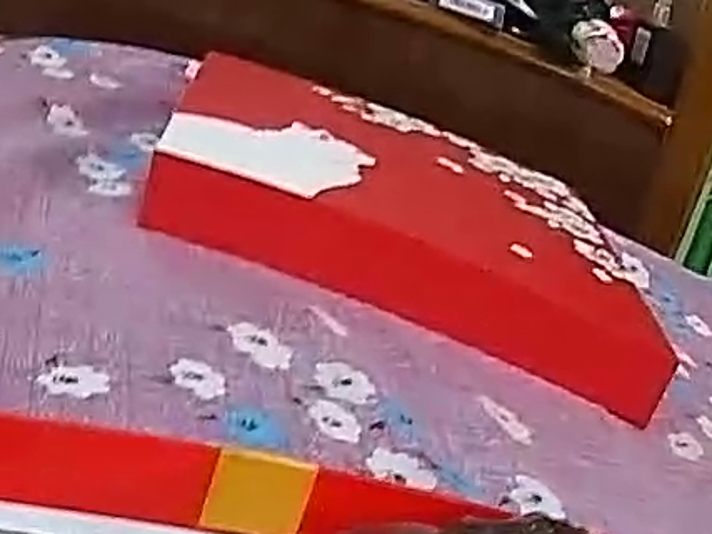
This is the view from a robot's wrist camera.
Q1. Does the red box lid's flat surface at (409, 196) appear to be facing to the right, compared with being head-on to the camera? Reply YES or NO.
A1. YES

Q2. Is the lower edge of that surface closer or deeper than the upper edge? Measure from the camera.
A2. closer

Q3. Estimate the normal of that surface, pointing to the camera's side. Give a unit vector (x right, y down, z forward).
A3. x=0.34, y=-0.87, z=-0.35

